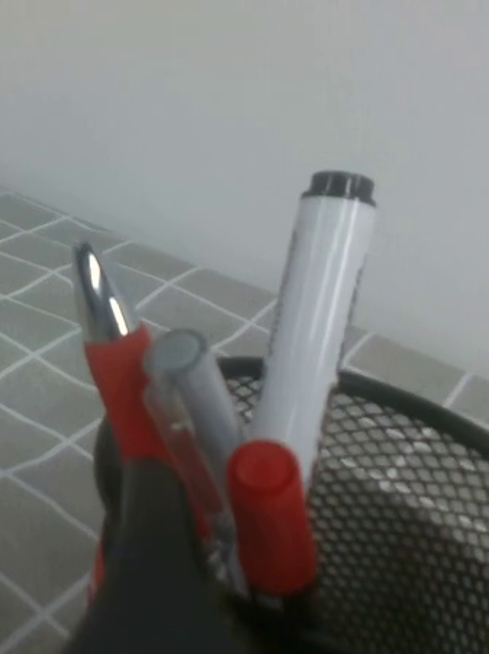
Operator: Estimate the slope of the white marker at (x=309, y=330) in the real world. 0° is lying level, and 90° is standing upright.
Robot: 57 degrees.
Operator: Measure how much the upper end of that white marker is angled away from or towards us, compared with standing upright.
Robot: Away by 33 degrees.
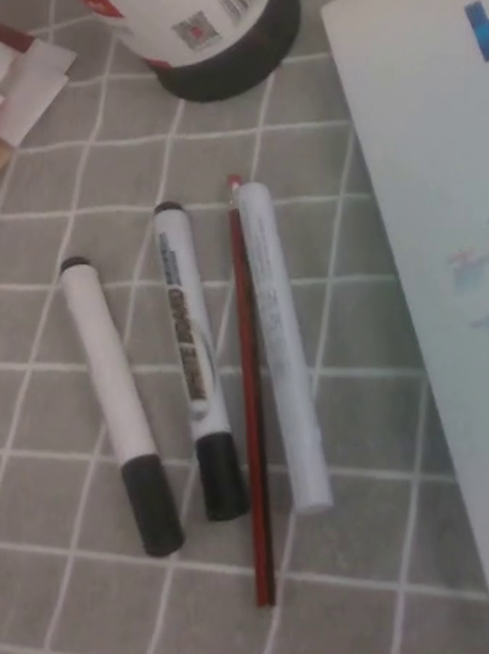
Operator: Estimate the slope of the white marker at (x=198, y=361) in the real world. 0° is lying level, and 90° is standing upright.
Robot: 2 degrees.
